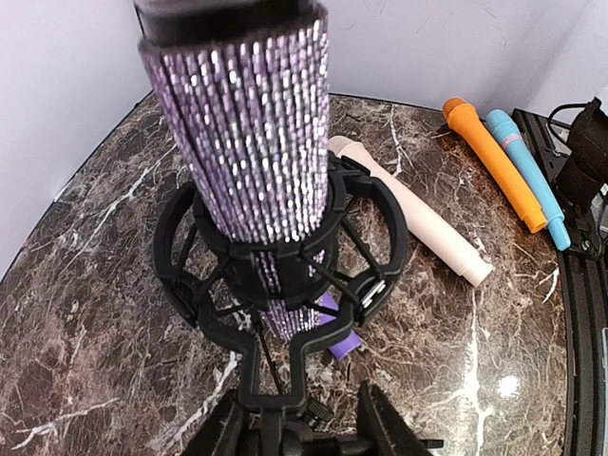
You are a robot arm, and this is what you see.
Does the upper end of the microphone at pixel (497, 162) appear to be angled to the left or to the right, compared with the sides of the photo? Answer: Left.
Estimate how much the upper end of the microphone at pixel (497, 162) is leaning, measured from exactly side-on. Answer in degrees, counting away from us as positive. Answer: 29
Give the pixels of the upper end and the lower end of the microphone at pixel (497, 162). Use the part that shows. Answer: (447, 100) and (540, 229)
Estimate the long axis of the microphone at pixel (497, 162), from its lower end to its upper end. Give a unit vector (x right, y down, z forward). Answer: [-0.23, -0.81, 0.54]
